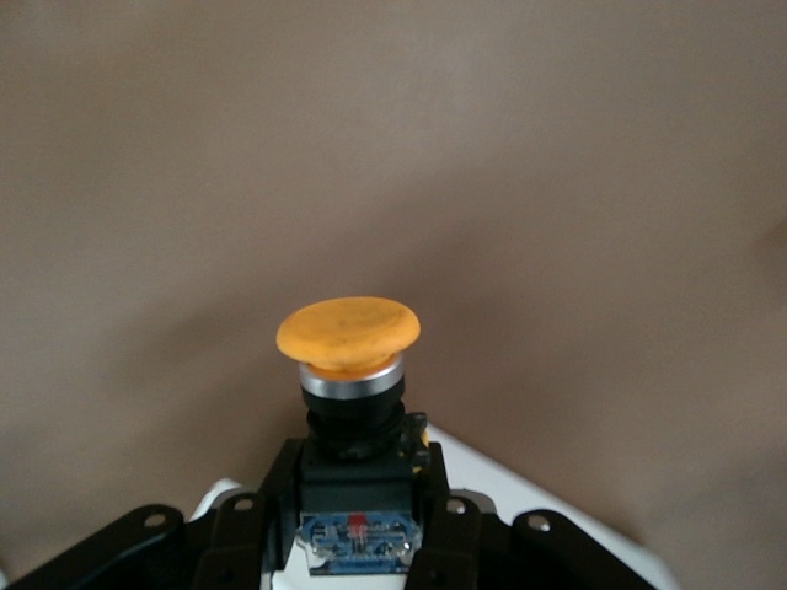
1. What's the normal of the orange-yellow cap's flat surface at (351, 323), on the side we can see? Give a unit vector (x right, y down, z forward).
x=-0.05, y=-0.92, z=-0.39
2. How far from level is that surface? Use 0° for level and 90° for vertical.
84°.
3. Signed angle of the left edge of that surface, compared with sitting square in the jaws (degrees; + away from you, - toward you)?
2
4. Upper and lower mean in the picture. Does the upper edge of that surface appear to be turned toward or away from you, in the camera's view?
Away.
